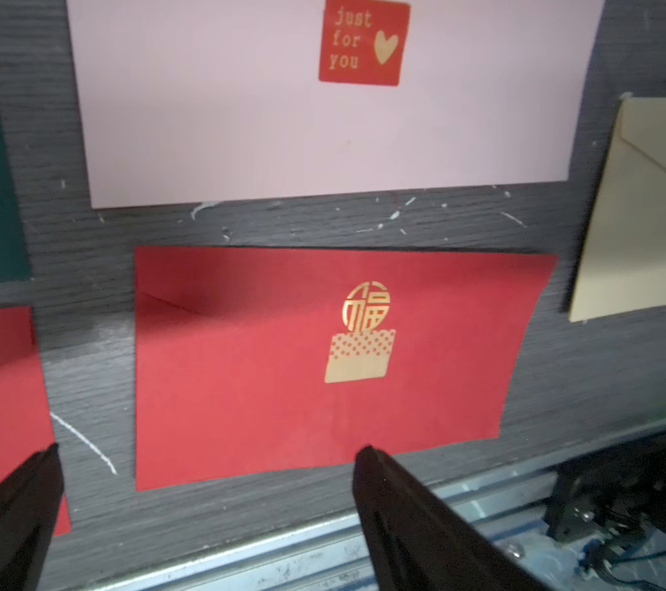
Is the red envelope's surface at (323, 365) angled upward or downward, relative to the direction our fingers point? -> Up
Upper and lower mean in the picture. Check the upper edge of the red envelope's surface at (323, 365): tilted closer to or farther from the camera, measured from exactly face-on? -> Closer
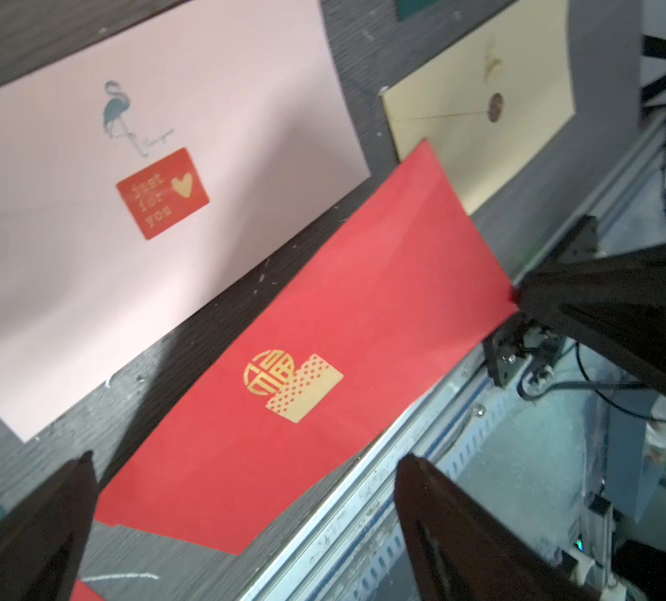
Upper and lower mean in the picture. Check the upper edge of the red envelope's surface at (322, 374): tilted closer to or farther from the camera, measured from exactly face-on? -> Closer
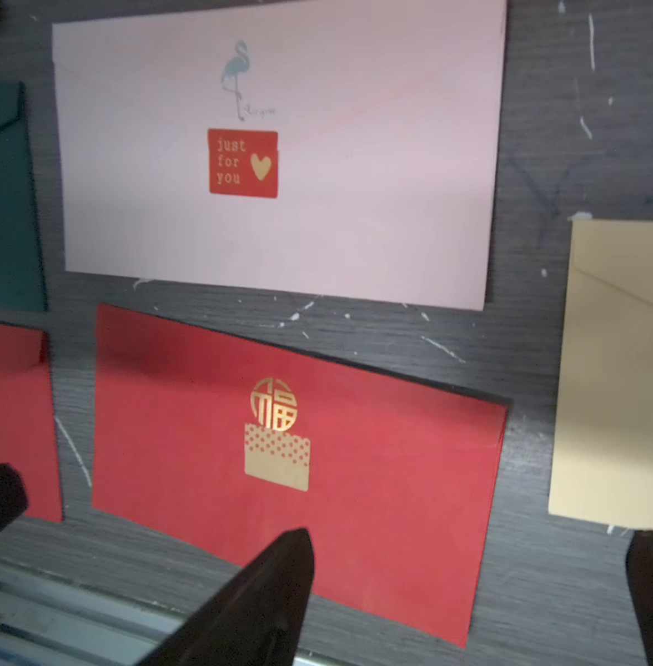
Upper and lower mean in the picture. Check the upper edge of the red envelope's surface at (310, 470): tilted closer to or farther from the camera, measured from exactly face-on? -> Closer
